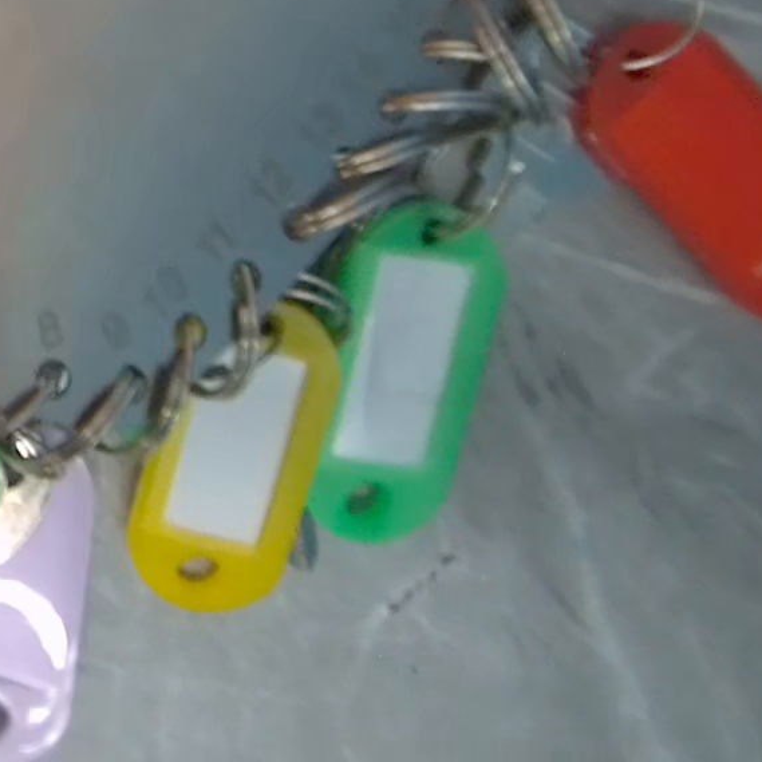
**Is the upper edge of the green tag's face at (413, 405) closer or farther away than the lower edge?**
closer

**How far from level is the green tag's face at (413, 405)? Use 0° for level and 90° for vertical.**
6 deg

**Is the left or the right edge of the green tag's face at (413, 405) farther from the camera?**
right

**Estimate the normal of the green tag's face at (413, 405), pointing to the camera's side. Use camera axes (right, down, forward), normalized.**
x=0.55, y=0.45, z=-0.71

